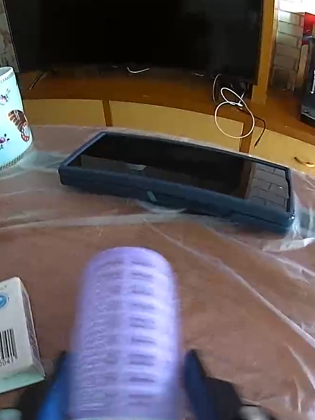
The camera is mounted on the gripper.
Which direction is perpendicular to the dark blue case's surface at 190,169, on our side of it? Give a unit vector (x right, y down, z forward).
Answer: x=0.00, y=-0.78, z=-0.63
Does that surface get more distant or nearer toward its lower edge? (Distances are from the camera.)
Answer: nearer
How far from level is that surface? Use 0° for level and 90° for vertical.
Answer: 3°
